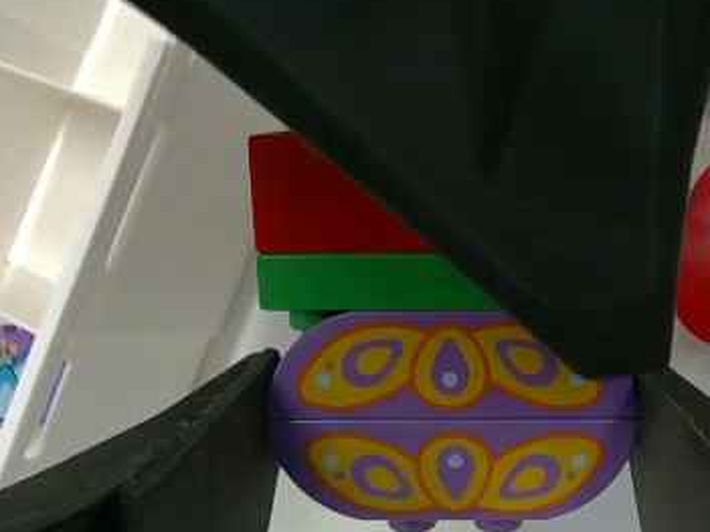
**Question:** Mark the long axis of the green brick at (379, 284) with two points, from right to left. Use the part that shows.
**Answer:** (497, 288) and (257, 280)

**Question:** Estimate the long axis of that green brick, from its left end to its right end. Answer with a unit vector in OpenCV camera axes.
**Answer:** (0.92, 0.03, -0.39)

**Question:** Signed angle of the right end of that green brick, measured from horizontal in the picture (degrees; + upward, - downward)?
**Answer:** -2

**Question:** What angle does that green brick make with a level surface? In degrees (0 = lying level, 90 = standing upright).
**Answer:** 4°

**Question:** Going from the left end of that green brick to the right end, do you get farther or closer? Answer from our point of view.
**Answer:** closer

